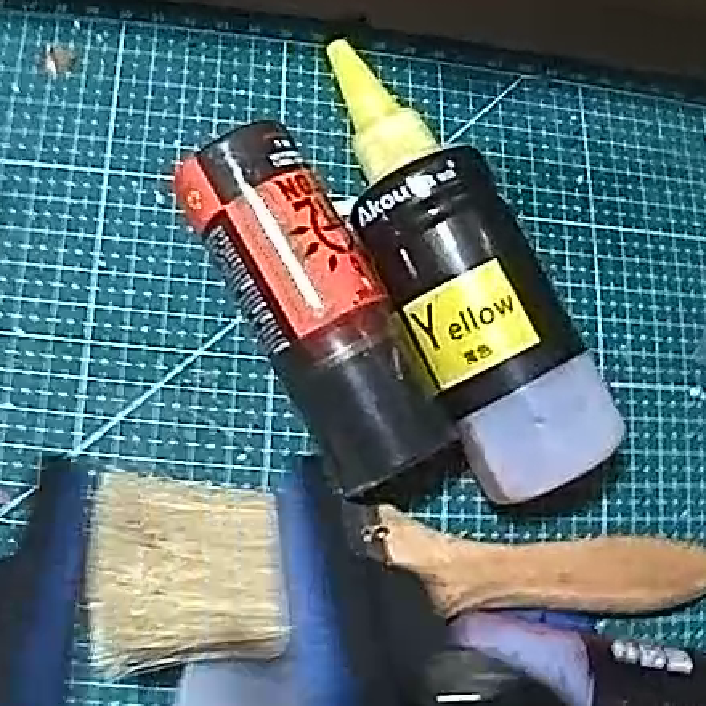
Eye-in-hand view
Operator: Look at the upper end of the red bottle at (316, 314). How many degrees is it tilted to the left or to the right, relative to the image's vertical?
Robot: 28 degrees to the left.
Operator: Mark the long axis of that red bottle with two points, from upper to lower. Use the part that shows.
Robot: (219, 132) and (411, 496)
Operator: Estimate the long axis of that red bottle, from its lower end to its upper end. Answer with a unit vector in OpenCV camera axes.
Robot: (-0.47, -0.88, -0.01)
